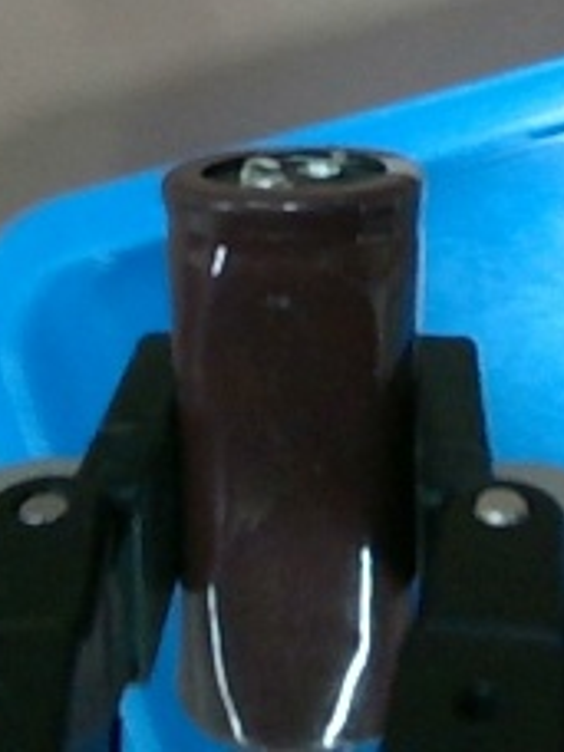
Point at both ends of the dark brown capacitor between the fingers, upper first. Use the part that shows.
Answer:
<279, 150> and <301, 749>
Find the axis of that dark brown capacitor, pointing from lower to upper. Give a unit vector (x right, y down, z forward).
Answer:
(-0.05, -0.95, -0.31)
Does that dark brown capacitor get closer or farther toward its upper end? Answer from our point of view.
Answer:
closer
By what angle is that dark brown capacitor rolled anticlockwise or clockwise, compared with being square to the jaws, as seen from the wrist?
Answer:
1 deg anticlockwise
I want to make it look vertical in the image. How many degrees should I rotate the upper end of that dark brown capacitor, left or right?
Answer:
turn it 2 deg right
